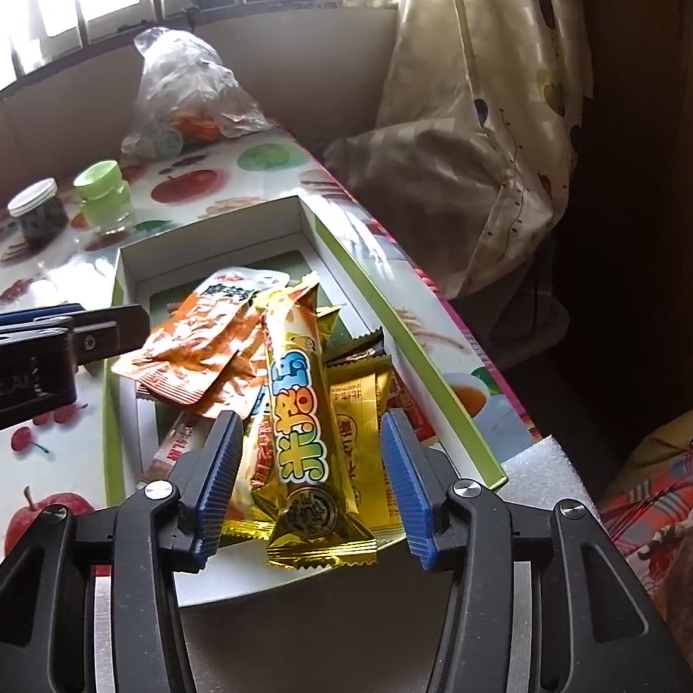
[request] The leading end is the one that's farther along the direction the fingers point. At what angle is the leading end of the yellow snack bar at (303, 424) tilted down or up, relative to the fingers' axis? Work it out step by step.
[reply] Ends: upper (283, 276); lower (325, 570)
Axis, lower to upper (right, down, forward): (-0.20, -0.79, 0.58)
Fingers: (-0.10, -0.32, 0.94)
Result: 34° up.
